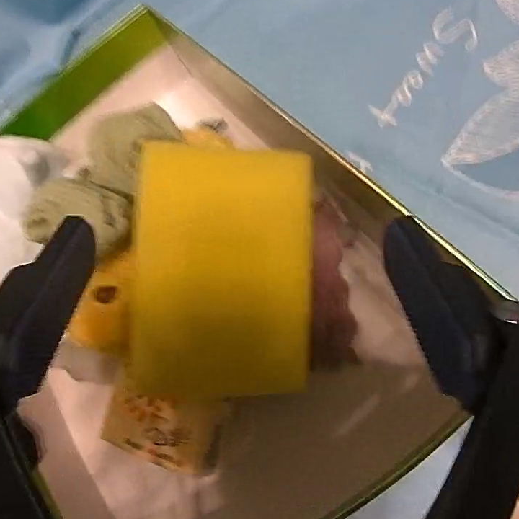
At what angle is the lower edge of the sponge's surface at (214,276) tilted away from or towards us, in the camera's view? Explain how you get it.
Normal (right, down, forward): [0.08, 0.07, -0.99]
Result: away from us by 6°
